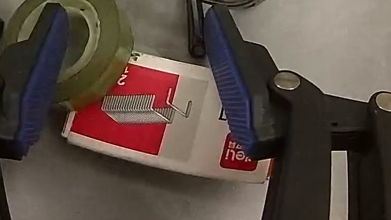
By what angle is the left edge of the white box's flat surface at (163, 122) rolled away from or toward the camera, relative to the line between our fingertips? away by 6 degrees
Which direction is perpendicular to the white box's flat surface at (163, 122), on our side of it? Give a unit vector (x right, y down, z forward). [0.07, -0.02, -1.00]
